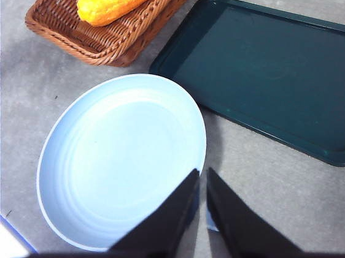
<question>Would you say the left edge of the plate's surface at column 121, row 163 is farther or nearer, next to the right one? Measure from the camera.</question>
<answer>farther</answer>
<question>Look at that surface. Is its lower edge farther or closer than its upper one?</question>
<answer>closer</answer>
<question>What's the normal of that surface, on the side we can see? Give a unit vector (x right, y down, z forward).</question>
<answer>[-0.34, -0.39, -0.86]</answer>
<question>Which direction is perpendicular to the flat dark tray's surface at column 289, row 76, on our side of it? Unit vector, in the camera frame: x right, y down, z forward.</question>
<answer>[-0.33, -0.38, -0.86]</answer>
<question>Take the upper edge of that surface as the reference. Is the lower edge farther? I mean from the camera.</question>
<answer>no</answer>
